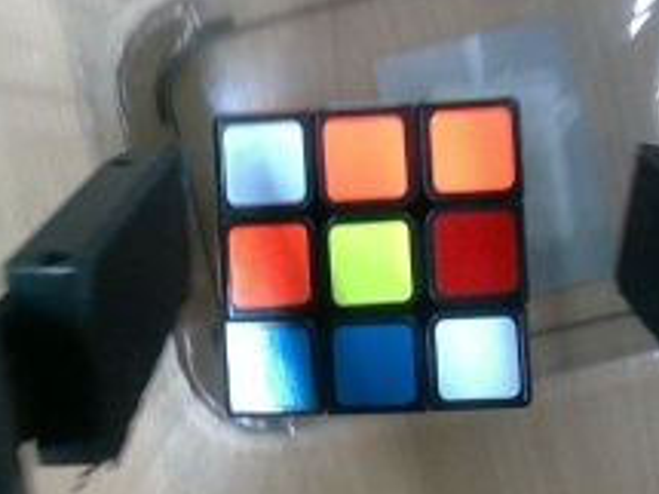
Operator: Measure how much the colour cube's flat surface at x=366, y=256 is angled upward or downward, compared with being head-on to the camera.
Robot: down by 6°
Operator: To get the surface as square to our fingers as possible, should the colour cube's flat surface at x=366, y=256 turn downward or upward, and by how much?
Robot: turn it down by 20°
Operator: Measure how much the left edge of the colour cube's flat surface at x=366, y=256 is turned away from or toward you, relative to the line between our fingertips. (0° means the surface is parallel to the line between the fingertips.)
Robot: away by 3°
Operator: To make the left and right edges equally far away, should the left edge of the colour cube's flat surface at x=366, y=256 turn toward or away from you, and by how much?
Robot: 0°
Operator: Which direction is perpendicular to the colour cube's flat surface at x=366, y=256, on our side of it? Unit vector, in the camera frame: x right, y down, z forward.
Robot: x=-0.06, y=0.10, z=-0.99
